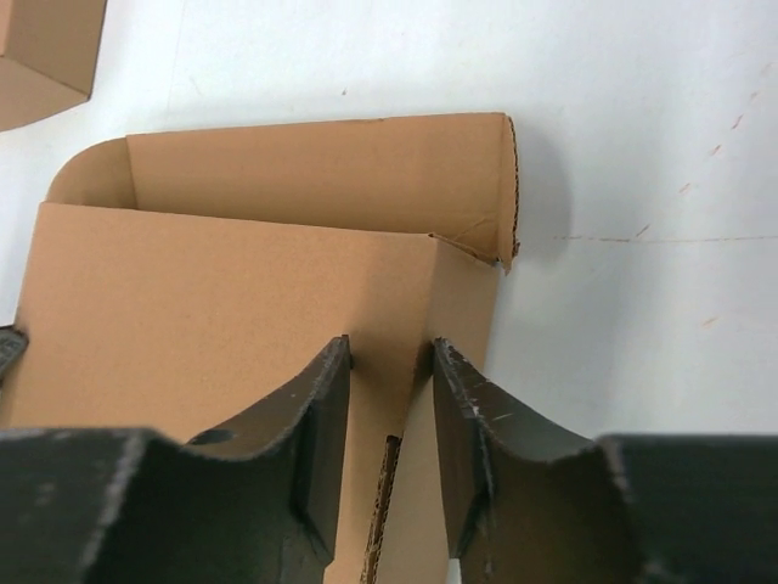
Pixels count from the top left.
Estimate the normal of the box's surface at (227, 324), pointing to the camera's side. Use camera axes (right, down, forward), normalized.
(-0.51, -0.12, -0.85)
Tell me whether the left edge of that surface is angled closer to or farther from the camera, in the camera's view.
farther
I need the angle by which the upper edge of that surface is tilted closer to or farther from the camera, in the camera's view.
farther by 6 degrees
